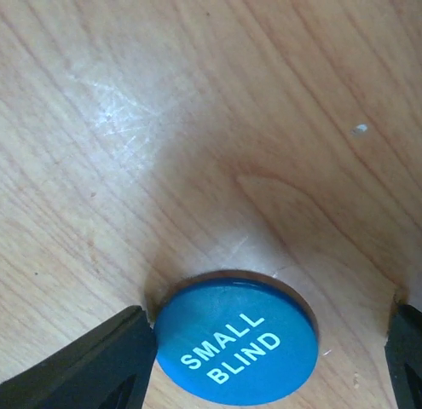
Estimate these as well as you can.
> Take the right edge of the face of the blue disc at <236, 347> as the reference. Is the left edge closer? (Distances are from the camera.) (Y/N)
N
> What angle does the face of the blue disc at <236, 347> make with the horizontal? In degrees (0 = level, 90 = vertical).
2 degrees
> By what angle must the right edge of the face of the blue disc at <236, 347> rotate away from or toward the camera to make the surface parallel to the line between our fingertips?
turn it away from the camera by 1 degree
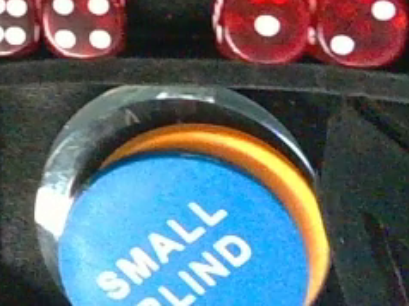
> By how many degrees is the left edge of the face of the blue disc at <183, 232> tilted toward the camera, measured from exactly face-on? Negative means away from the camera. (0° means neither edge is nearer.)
3
